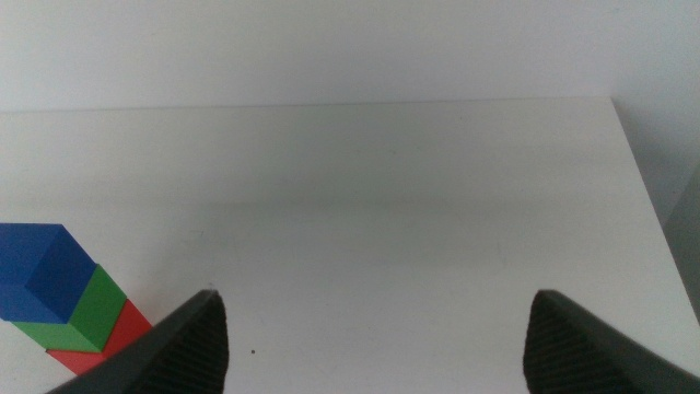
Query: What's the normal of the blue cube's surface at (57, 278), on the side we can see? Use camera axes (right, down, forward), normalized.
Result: x=0.95, y=0.02, z=-0.30
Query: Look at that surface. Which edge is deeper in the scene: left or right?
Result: right
